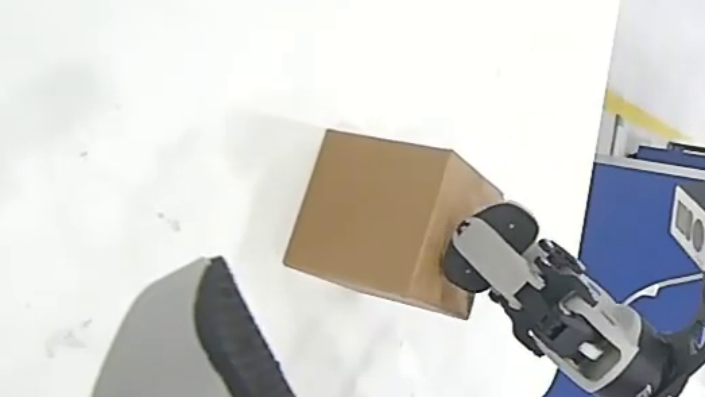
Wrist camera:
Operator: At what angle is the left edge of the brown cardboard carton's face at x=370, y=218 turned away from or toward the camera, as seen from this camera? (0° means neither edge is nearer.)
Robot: 31° away from the camera
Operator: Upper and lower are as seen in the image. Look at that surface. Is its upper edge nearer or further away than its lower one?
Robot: Further away
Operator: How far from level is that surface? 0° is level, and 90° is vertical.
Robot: 88°
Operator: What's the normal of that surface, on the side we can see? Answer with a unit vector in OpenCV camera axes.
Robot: x=-0.52, y=-0.27, z=-0.81
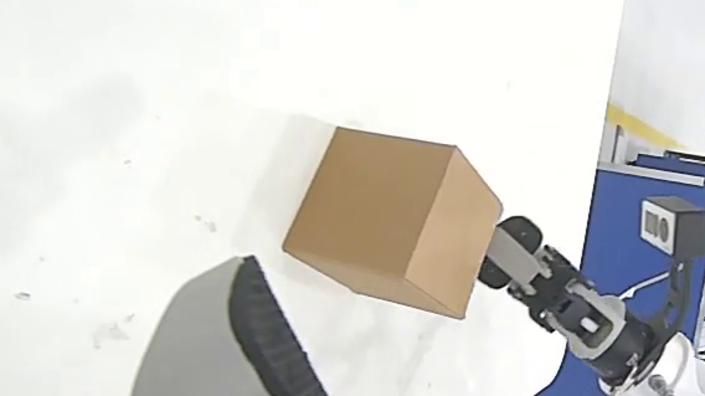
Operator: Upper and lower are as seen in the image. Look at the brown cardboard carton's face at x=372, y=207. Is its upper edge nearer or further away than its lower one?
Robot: Further away
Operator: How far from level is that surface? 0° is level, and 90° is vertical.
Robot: 85°
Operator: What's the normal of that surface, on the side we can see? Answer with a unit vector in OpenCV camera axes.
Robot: x=-0.47, y=-0.38, z=-0.79
